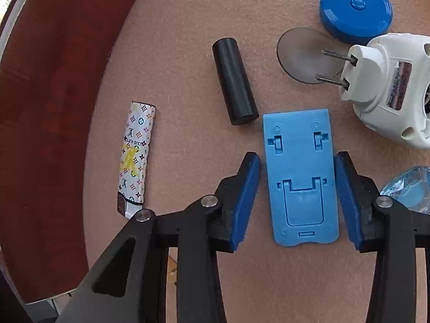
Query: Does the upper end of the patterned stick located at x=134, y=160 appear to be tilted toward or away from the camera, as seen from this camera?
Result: Toward the camera
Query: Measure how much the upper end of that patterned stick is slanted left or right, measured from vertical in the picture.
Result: Right by 7 degrees
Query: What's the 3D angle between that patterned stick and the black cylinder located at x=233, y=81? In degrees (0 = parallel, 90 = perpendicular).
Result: 27 degrees
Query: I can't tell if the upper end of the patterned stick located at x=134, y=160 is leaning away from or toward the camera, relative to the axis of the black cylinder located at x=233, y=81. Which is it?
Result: Toward the camera
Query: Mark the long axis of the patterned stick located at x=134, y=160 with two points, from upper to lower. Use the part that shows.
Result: x=144, y=102 and x=131, y=219
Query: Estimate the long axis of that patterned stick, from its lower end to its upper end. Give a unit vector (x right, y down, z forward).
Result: x=0.16, y=-0.98, z=-0.08
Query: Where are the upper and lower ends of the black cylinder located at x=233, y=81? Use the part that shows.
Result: x=223, y=37 and x=246, y=124
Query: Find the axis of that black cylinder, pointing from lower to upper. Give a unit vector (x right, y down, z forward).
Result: x=-0.27, y=-0.96, z=0.09
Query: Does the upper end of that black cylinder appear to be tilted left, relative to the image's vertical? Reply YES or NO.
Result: YES
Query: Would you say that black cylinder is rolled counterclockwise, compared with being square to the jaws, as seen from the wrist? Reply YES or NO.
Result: YES
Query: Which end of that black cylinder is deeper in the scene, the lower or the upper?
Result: The upper end
